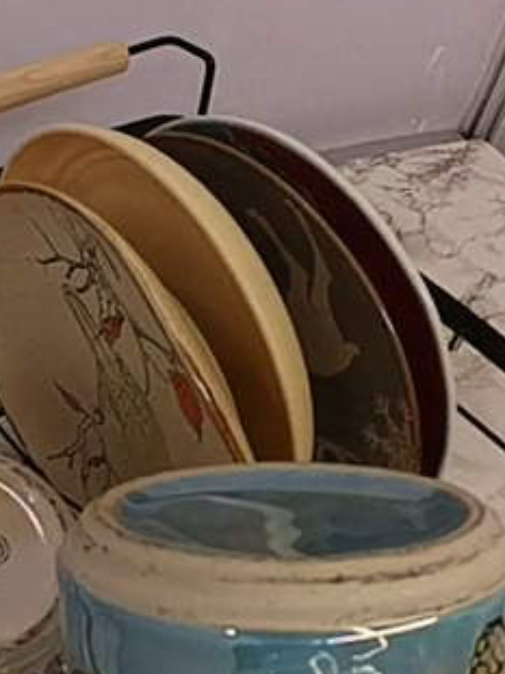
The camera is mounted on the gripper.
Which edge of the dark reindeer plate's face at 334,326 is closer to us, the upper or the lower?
Upper.
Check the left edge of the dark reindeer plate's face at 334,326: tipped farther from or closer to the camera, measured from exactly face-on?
Farther.
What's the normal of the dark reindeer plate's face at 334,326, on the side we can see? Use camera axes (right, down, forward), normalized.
x=-0.67, y=0.43, z=-0.61
